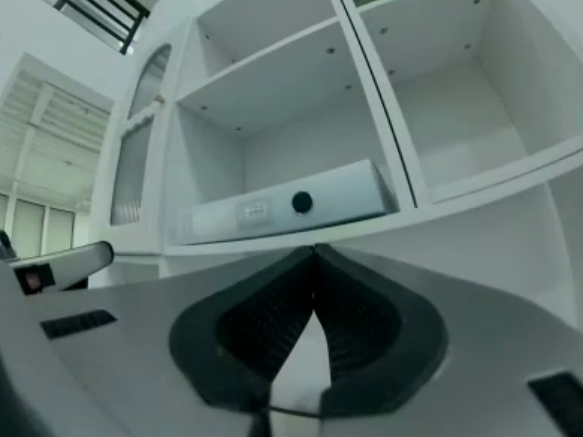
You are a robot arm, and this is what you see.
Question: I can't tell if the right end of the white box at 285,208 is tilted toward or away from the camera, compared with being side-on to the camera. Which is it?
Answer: toward

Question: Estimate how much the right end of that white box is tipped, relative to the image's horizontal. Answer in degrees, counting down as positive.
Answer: -11

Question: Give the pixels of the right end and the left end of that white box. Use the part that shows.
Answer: 390,184 and 173,227

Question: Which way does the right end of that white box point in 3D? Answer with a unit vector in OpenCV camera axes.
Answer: [0.87, -0.16, -0.47]

